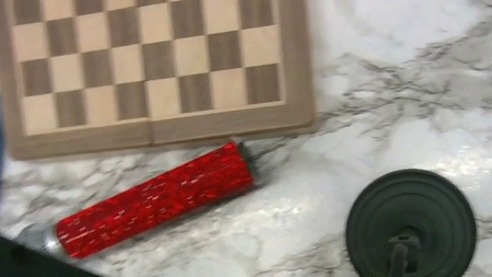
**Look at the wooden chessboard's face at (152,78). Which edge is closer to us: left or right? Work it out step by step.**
Normal (right, down, forward): x=-0.34, y=-0.18, z=-0.92
Result: right

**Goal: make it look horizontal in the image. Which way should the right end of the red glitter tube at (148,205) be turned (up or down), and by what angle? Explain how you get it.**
Ends: right (248,161); left (30,256)
Result: turn it 24° down

